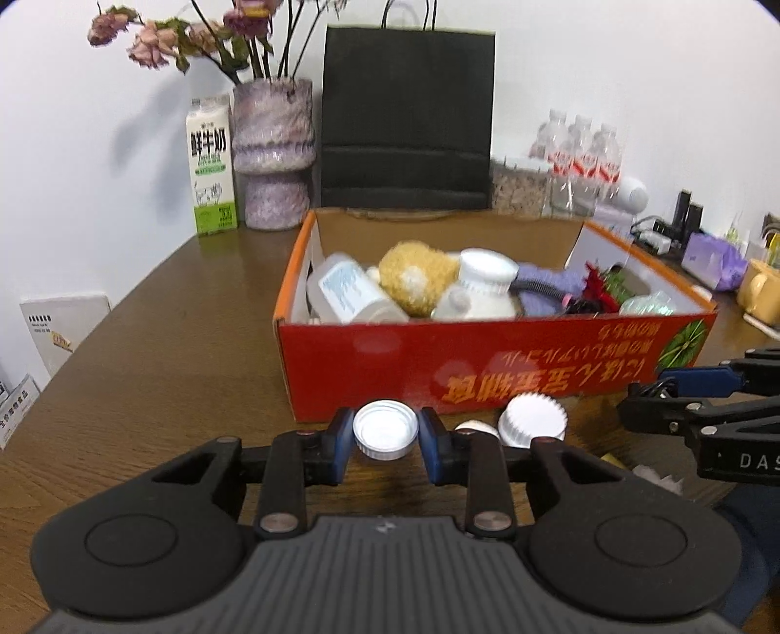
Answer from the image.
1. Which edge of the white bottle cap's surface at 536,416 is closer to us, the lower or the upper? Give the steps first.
Normal (right, down, forward): (0.02, -0.84, -0.54)
Result: lower
